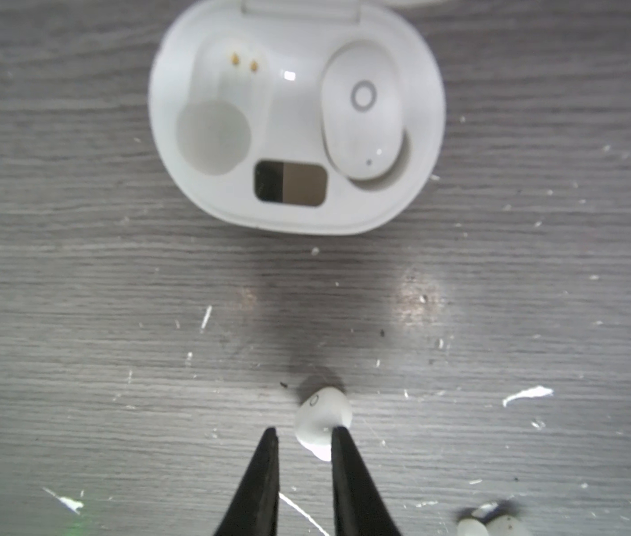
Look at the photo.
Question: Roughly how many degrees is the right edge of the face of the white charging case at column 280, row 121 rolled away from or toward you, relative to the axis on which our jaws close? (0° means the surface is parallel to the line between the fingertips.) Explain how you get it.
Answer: Normal (right, down, forward): x=-0.09, y=0.42, z=-0.91
Line between the fingertips: x=1.00, y=0.00, z=0.04
Result: 7 degrees toward me.

